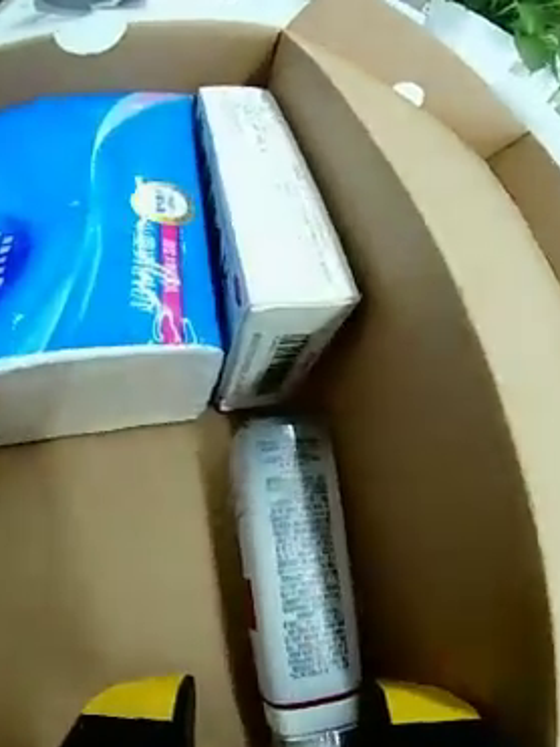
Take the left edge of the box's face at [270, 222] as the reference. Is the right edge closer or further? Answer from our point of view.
further
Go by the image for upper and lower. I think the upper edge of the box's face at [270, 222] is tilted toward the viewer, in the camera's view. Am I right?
nope
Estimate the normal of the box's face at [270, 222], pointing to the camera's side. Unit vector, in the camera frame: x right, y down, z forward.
(0.21, -0.44, -0.87)
